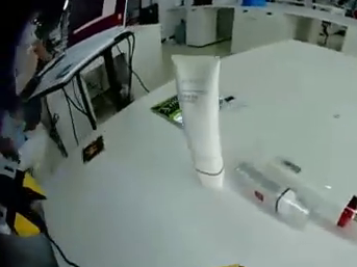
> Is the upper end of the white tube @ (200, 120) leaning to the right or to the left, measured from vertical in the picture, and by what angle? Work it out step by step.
Ends: upper (197, 51); lower (213, 189)
Result: To the left by 7 degrees.
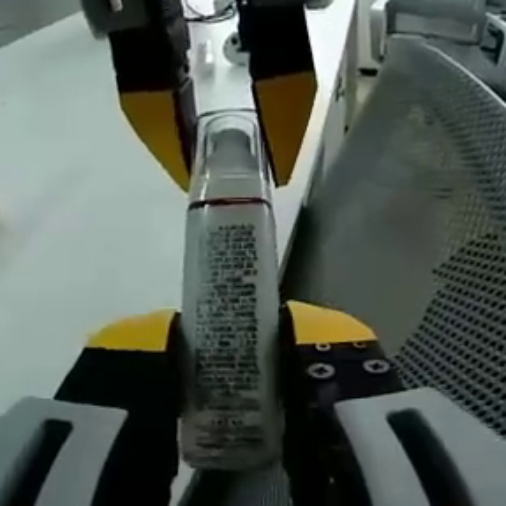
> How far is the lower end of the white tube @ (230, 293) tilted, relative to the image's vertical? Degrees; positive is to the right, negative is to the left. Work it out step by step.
Ends: lower (234, 470); upper (226, 111)
Result: 1
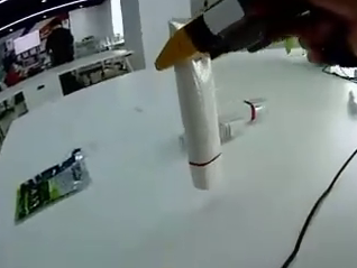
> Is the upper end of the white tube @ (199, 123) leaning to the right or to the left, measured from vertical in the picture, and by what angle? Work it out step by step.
Ends: upper (190, 58); lower (210, 188)
Result: To the left by 9 degrees.
